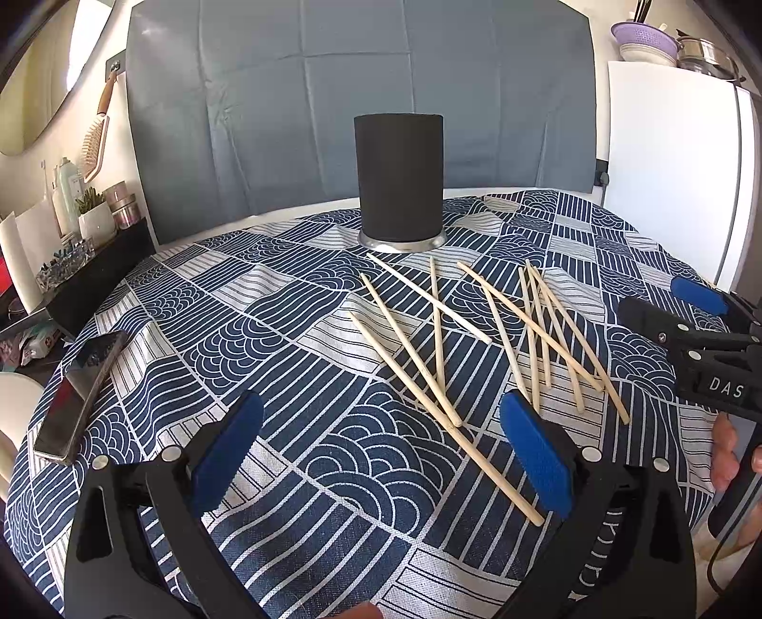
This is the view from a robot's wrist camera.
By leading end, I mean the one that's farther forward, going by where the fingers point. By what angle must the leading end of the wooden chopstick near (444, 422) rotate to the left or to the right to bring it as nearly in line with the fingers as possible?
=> turn it right by 31 deg
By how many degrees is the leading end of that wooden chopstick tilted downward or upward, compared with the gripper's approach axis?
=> up by 18 deg
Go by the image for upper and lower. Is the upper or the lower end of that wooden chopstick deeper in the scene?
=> upper
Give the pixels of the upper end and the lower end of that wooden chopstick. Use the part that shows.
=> (347, 313) and (542, 524)
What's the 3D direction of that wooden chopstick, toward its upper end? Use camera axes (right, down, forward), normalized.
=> x=-0.50, y=-0.48, z=0.72
